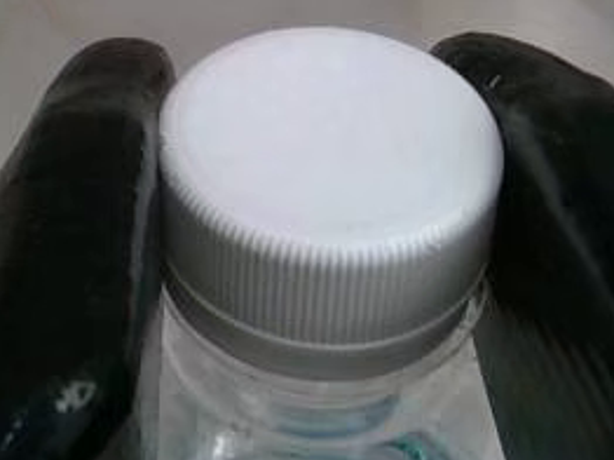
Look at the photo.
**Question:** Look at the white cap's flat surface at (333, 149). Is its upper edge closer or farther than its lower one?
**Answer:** Farther

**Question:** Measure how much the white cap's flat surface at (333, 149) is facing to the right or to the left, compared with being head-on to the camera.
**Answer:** To the right by 7°

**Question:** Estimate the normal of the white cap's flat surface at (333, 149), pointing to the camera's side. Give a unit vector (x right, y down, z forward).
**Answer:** (0.07, -0.64, -0.77)

